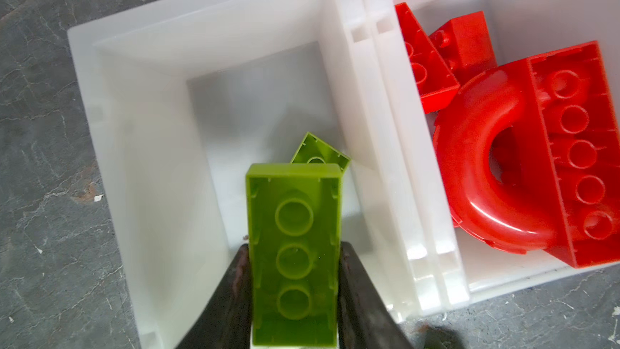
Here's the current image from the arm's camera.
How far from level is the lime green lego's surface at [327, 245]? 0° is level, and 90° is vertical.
7°
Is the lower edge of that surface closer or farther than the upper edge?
farther
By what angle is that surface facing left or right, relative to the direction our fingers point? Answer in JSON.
{"direction": "left", "degrees": 2}
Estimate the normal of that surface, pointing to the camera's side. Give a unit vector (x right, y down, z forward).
(0.03, 0.30, -0.95)
